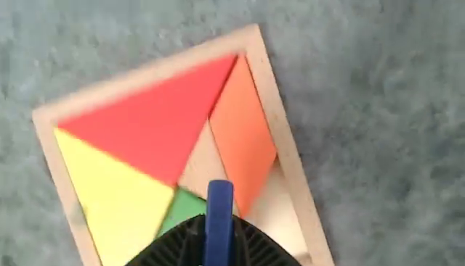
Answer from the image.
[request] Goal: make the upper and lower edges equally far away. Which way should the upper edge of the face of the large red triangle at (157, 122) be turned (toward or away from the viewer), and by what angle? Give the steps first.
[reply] Normal (right, down, forward): [-0.15, -0.08, -0.99]
Result: Turn it 6° toward the viewer.
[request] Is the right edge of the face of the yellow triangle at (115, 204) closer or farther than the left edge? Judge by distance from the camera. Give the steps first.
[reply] Normal (right, down, forward): [-0.18, -0.04, -0.98]
Result: Closer.
